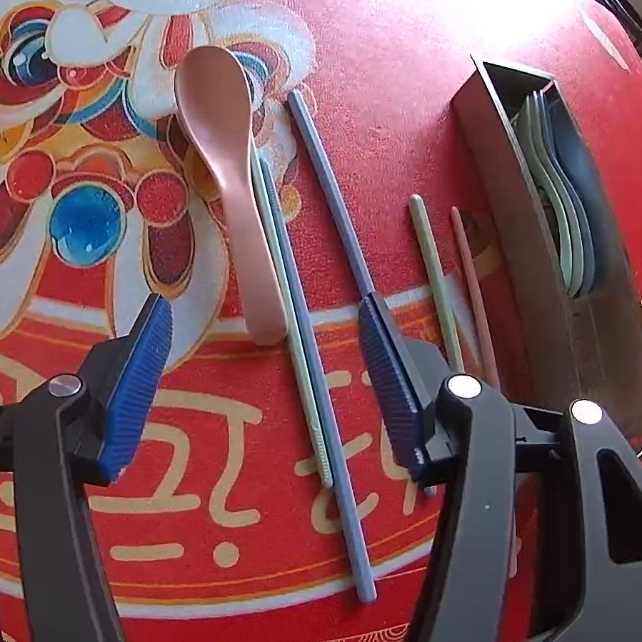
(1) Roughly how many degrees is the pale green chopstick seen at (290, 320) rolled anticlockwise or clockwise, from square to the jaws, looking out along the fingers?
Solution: anticlockwise by 15 degrees
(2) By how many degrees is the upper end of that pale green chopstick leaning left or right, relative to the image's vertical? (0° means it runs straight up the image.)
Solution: left by 13 degrees
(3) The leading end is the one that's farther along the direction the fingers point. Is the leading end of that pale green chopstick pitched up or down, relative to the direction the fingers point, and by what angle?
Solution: up by 50 degrees
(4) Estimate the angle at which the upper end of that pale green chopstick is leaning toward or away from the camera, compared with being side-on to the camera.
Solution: away by 7 degrees
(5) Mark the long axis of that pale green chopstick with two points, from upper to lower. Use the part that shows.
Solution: (251, 149) and (328, 489)
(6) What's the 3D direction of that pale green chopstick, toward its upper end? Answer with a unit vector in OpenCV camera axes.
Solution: [-0.24, -0.97, 0.09]
